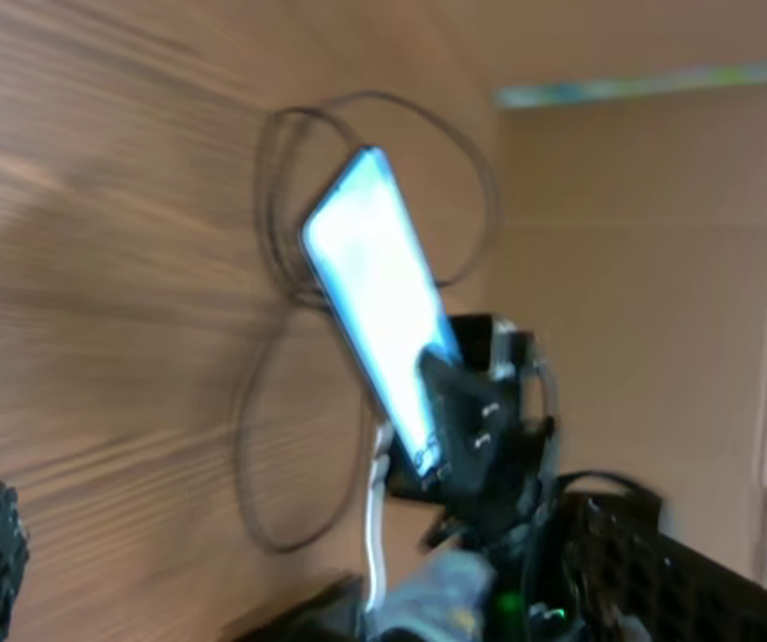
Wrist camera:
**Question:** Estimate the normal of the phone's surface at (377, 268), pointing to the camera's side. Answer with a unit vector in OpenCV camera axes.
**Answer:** x=0.84, y=-0.08, z=-0.53

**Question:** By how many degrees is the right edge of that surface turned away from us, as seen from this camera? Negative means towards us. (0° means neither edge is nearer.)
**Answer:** 58

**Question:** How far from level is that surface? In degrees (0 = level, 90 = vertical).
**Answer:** 11 degrees

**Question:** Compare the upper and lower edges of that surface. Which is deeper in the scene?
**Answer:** upper

